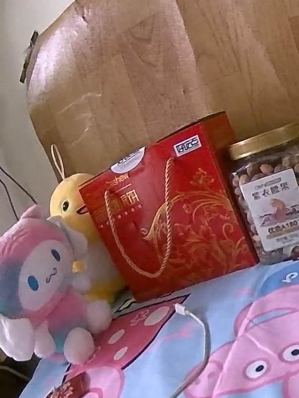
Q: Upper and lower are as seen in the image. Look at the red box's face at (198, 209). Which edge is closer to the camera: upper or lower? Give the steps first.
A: Normal (right, down, forward): x=-0.41, y=0.30, z=-0.86
Result: The upper edge
